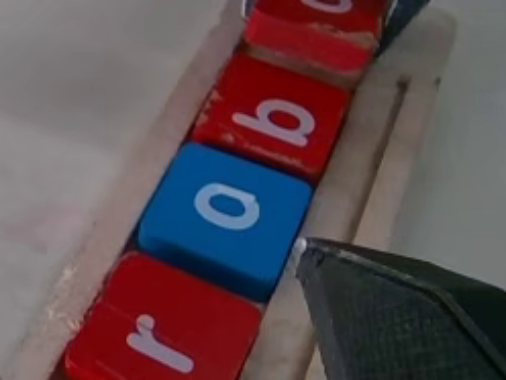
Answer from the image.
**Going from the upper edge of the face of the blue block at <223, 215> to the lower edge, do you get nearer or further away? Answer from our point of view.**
nearer

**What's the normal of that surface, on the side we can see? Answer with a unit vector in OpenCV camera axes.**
x=0.21, y=-0.65, z=-0.73

